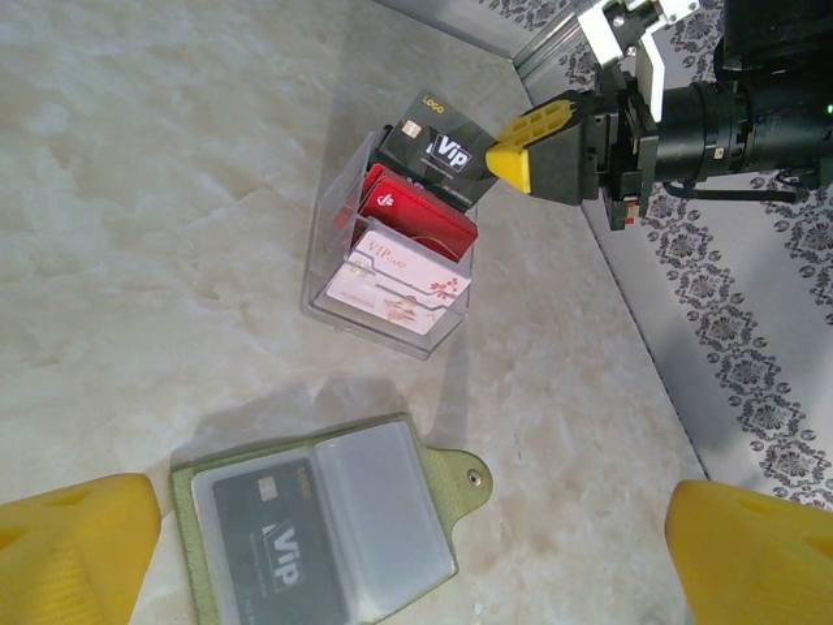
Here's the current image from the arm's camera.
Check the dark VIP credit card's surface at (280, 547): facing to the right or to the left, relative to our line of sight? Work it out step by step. Normal (right, down, forward): x=0.59, y=-0.39, z=-0.71
Result: right
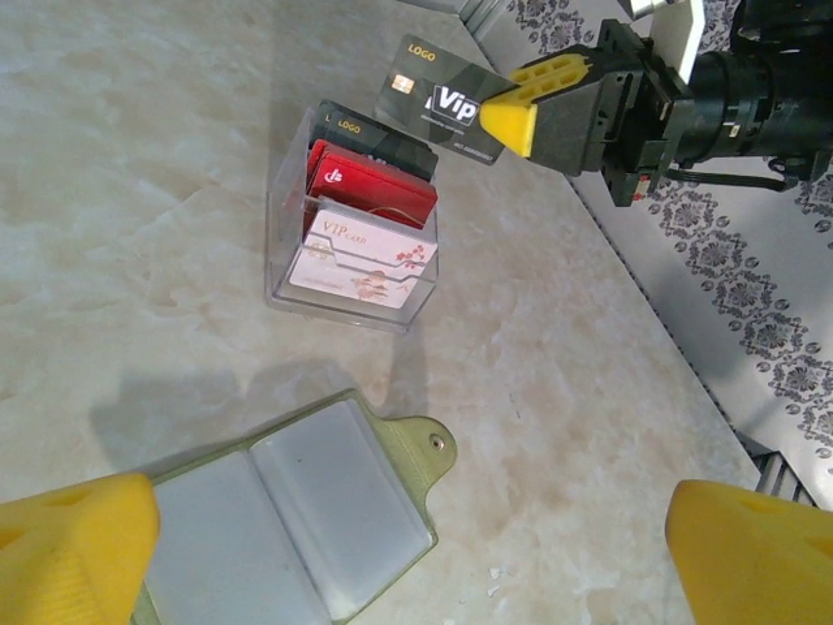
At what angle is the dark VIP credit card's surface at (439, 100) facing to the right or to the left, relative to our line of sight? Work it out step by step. Normal (right, down, forward): x=0.01, y=0.72, z=-0.69
Result: right by 3 degrees
